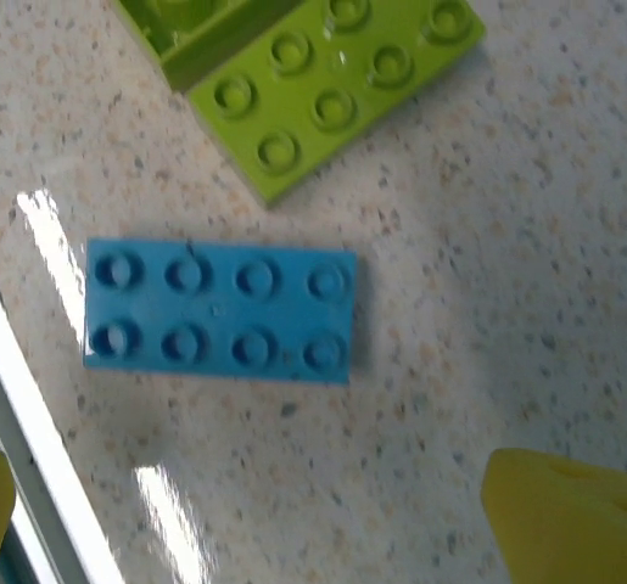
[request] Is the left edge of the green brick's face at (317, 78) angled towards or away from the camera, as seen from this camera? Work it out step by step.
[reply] Normal (right, down, forward): x=0.14, y=0.04, z=-0.99
Result: towards
